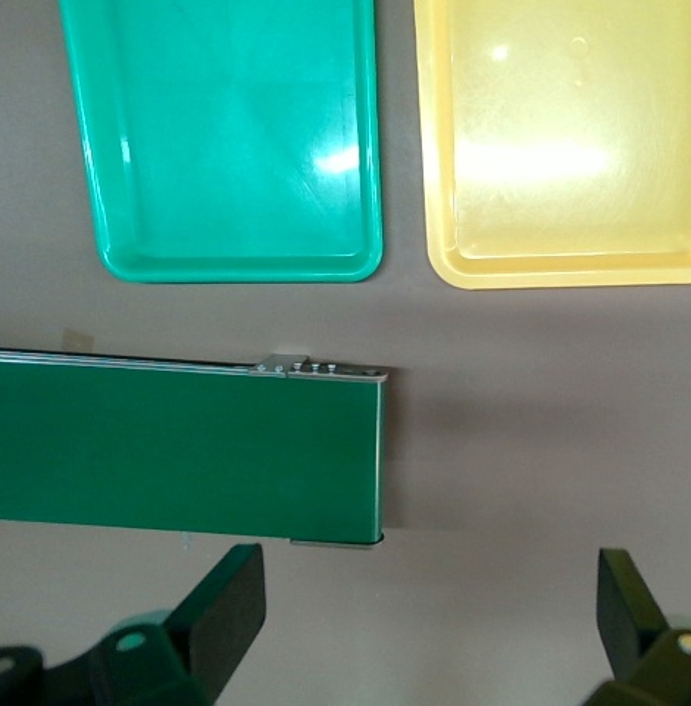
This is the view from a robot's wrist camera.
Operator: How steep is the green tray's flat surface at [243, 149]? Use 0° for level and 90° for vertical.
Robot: 0°.
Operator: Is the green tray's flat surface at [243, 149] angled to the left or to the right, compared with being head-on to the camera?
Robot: To the left.
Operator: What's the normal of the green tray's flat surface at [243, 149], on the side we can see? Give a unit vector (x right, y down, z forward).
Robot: x=-0.24, y=0.23, z=-0.94
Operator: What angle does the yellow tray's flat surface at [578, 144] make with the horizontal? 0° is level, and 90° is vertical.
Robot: 0°.
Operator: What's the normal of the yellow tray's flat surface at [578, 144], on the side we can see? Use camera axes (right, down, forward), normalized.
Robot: x=-0.24, y=0.23, z=-0.94
